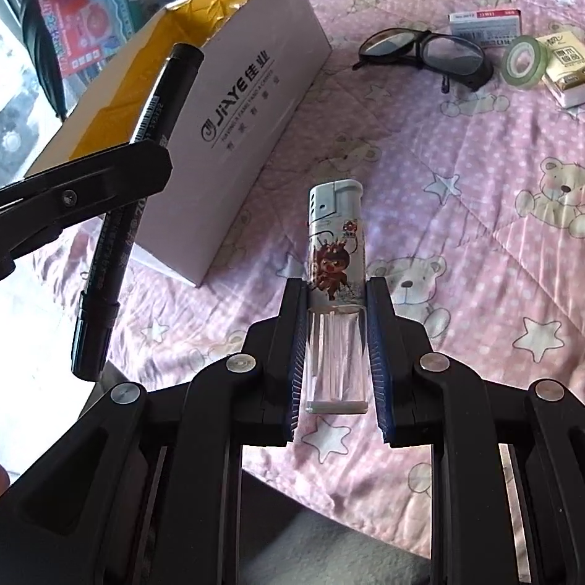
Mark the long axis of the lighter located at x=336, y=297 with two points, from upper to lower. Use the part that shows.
x=335, y=179 and x=337, y=414
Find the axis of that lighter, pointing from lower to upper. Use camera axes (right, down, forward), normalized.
x=0.04, y=-0.96, z=0.28
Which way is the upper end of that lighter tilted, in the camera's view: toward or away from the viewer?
away
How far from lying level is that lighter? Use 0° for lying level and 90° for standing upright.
5°
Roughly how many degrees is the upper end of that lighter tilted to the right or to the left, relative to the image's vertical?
0°
